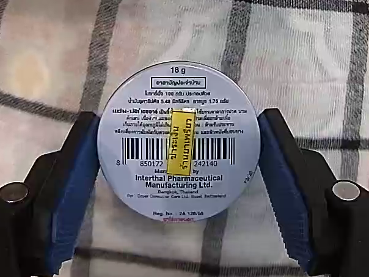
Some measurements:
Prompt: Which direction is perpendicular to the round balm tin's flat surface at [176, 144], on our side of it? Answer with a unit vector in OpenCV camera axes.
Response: (0.02, 0.12, -0.99)

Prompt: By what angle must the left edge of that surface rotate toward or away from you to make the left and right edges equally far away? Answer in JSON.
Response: {"turn": "none", "degrees": 0}

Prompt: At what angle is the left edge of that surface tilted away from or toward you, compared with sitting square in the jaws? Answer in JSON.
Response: {"direction": "none", "degrees": 0}

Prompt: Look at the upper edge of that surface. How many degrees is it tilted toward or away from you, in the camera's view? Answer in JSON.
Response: {"direction": "toward", "degrees": 8}

